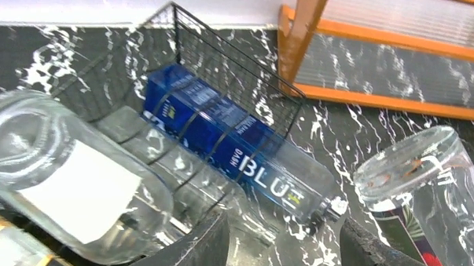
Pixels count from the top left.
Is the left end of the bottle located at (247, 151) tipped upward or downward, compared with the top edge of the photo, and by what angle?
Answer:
up by 34°
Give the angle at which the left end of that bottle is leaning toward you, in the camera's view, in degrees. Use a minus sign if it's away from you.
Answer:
-10
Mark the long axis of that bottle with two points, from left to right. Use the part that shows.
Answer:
(145, 81) and (341, 216)
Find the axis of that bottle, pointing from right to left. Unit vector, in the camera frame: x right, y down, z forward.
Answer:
x=-0.81, y=-0.55, z=0.22
